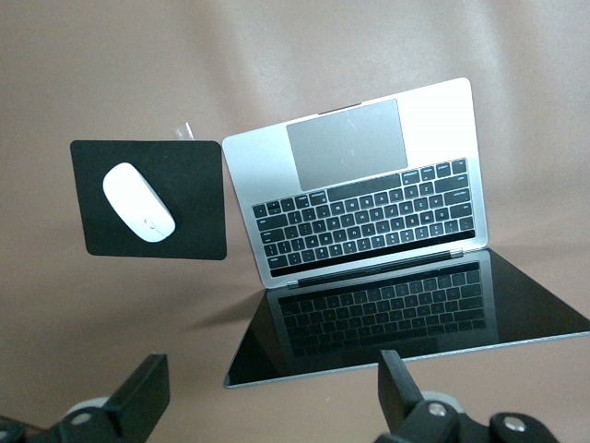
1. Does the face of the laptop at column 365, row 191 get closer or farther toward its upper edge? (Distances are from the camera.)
Closer.
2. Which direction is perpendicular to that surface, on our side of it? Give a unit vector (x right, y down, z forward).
[-0.09, 0.26, -0.96]
